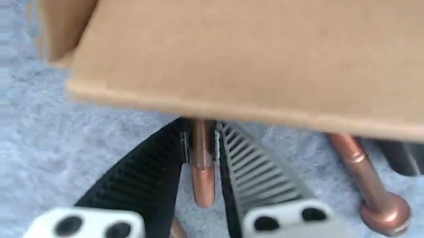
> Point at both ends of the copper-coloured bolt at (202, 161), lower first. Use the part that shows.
(204, 207) and (201, 118)
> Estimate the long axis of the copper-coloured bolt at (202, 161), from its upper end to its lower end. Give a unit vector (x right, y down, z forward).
(0.01, 0.82, 0.57)
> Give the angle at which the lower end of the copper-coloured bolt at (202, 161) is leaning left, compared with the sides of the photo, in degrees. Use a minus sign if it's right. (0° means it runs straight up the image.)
-2
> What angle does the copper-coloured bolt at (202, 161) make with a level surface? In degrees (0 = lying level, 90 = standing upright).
3 degrees
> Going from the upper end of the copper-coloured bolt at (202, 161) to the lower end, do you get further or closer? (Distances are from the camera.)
further
